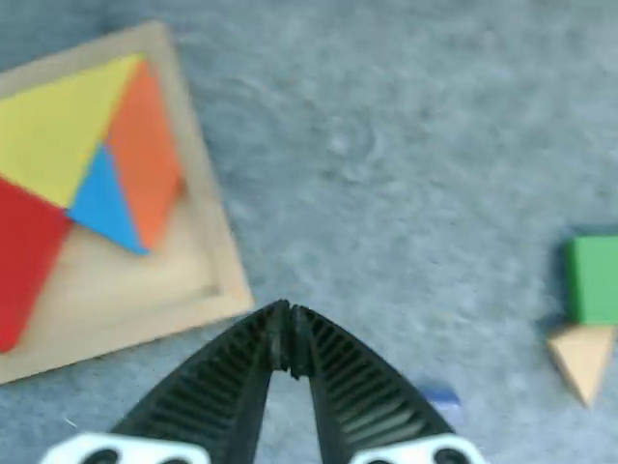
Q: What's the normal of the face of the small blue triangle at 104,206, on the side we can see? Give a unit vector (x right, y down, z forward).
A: (-0.03, 0.08, -1.00)
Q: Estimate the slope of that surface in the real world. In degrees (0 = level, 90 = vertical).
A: 2°
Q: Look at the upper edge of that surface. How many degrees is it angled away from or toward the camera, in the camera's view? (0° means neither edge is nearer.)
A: toward the camera by 2°
